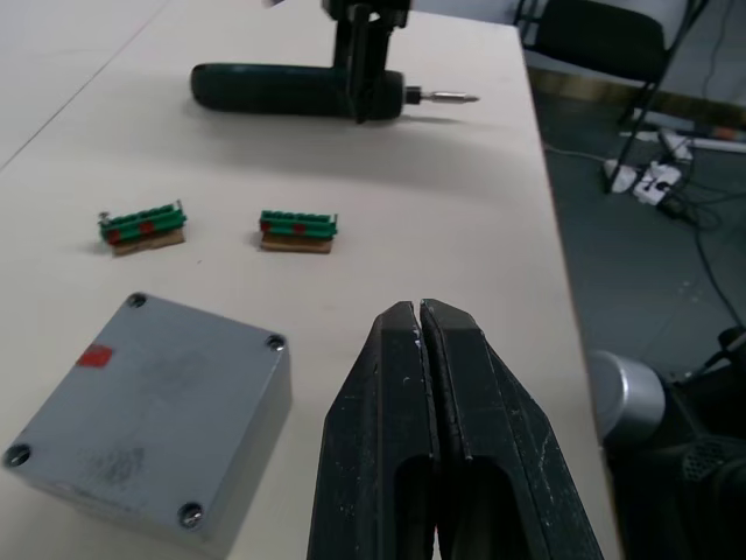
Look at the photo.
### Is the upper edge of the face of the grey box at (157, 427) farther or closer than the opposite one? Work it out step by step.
Normal (right, down, forward): x=0.08, y=-0.66, z=-0.75
Result: farther

